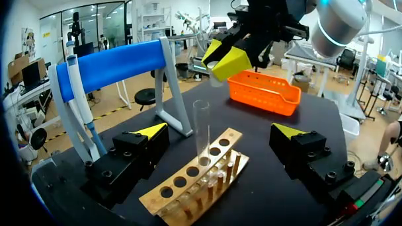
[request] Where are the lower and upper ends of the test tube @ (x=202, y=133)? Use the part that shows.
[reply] (x=203, y=165) and (x=201, y=100)
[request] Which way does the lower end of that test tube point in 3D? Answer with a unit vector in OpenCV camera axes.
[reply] [0.01, 0.81, 0.59]
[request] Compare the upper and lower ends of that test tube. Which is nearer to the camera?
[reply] Upper
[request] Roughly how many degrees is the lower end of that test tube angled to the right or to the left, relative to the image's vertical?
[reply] Right by 2 degrees
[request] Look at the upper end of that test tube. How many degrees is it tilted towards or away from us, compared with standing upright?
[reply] 0 degrees
